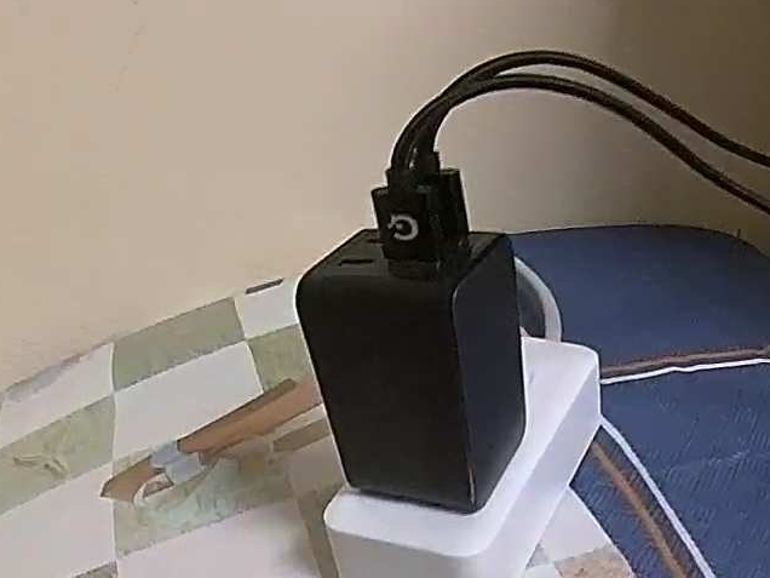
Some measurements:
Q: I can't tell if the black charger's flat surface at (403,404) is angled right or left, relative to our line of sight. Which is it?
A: left
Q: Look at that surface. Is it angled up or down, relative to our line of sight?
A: down
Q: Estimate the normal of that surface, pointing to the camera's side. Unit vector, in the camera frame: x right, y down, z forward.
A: (-0.37, 0.43, -0.82)
